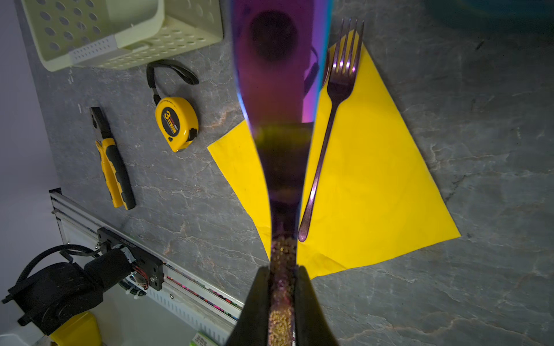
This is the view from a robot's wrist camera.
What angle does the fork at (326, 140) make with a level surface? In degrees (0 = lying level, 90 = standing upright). 1°
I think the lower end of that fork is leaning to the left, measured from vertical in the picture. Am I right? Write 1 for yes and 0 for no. 1
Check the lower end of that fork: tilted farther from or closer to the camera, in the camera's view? Farther
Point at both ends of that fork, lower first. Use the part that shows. (300, 241) and (357, 19)
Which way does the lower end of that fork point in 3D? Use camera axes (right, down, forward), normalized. (-0.17, 0.91, 0.39)
